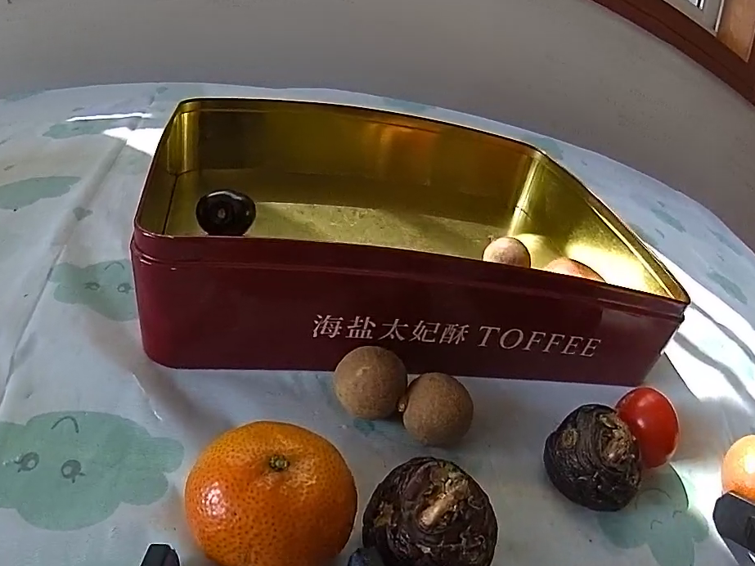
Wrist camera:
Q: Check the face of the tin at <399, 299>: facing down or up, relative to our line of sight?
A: Down
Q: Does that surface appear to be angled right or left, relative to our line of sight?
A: Right
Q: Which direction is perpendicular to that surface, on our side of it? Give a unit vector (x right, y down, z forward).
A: [0.21, 0.55, -0.81]
